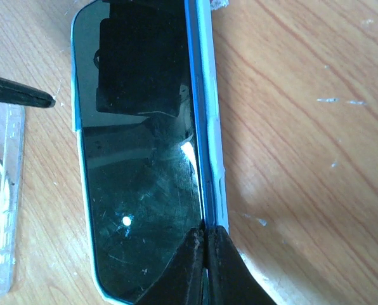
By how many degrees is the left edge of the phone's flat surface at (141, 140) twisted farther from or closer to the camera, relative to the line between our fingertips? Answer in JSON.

{"direction": "farther", "degrees": 25}

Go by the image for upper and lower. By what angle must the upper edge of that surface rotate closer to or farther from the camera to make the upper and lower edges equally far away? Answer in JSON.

{"turn": "none", "degrees": 0}

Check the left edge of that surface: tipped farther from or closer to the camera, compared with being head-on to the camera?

Farther

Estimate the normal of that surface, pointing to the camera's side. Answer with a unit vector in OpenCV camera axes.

(-0.49, 0.04, -0.87)

